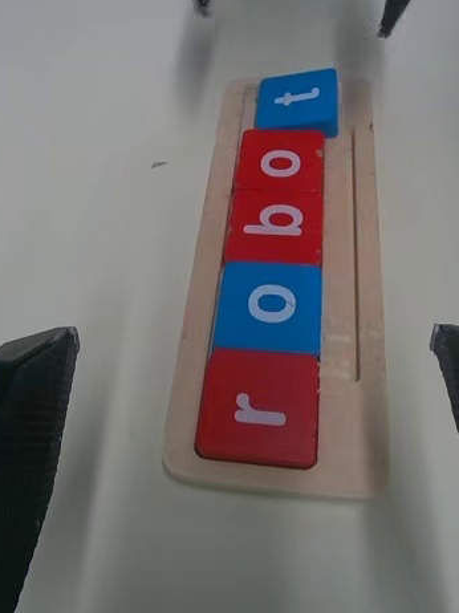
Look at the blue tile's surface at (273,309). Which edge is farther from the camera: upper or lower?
Upper.
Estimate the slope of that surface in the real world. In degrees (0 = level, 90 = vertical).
0 degrees.
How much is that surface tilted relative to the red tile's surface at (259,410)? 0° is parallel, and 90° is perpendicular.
2 degrees.
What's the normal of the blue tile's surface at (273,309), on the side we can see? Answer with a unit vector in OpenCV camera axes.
[-0.08, -0.51, -0.86]
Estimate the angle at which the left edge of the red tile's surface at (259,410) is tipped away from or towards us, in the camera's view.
Away by 2 degrees.
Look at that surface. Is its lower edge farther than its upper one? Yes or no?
No.
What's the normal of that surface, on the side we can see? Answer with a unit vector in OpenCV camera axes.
[-0.08, -0.49, -0.87]
